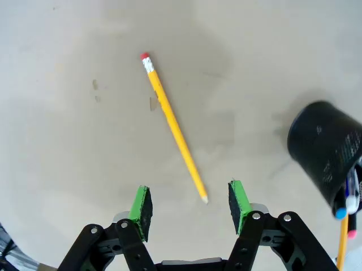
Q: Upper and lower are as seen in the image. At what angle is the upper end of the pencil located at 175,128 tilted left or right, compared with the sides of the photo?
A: Left by 23°
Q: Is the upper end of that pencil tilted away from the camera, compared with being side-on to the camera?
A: Nope
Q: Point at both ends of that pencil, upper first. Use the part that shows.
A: 143,53 and 207,203
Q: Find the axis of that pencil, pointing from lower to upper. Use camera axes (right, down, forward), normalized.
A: (-0.35, -0.83, -0.42)
